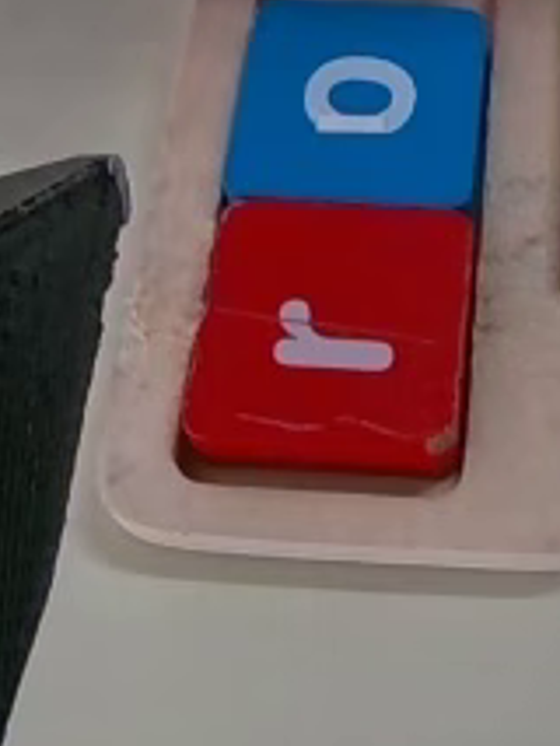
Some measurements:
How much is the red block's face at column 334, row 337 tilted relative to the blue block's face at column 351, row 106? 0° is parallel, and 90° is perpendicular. 0°
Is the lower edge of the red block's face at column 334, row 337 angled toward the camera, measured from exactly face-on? Yes
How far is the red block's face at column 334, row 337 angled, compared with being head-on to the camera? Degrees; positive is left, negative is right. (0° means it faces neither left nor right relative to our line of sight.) 6
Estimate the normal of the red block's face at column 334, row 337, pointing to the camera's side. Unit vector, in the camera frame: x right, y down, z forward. (-0.14, -0.38, -0.92)
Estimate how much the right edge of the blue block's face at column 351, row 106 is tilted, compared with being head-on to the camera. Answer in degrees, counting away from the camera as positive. -6
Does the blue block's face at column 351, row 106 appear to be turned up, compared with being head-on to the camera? Yes
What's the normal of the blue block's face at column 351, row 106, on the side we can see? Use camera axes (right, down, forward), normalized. (-0.14, -0.37, -0.92)
